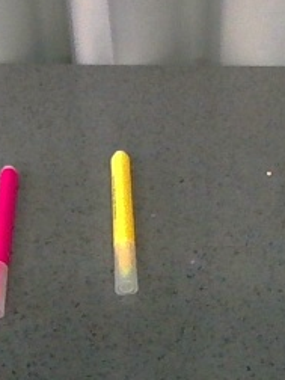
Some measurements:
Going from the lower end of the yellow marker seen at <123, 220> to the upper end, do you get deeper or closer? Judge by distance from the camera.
deeper
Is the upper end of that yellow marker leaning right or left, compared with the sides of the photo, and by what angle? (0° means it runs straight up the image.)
left by 3°
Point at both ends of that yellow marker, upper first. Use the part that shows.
<119, 151> and <127, 294>
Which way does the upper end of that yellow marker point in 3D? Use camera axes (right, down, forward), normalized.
(-0.07, -0.71, 0.70)
